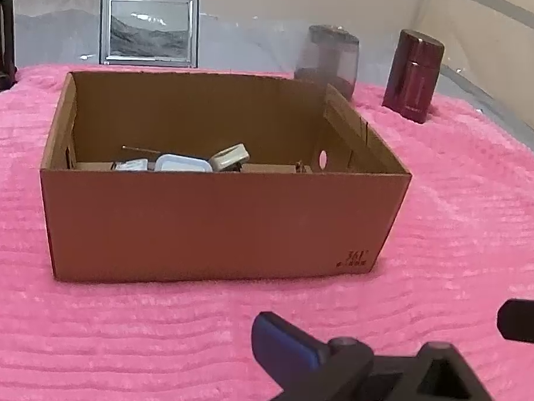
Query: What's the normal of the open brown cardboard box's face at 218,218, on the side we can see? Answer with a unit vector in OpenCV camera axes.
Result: x=0.26, y=0.62, z=-0.74
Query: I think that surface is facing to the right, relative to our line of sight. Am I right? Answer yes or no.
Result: Yes
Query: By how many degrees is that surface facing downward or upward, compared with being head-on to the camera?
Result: 41° down
